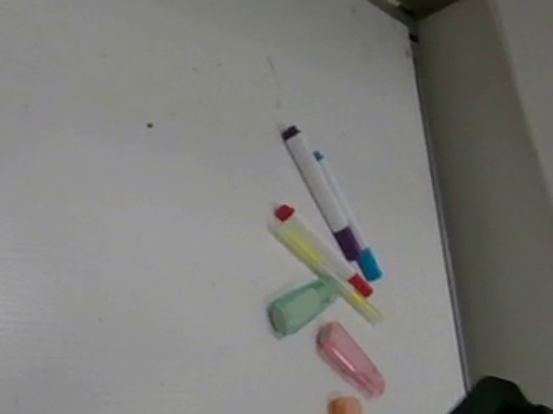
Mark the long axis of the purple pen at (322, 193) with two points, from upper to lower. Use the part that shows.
(286, 124) and (357, 261)
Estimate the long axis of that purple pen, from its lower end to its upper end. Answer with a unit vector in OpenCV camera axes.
[-0.48, -0.84, -0.24]
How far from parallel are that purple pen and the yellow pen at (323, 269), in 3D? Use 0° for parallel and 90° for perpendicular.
24°
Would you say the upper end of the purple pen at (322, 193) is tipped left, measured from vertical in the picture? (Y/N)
Y
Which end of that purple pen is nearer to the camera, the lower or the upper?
upper
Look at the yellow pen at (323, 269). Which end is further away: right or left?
right
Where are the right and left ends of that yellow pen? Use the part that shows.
(379, 321) and (268, 217)
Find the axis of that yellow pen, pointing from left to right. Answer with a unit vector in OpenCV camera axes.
[0.61, 0.58, 0.54]
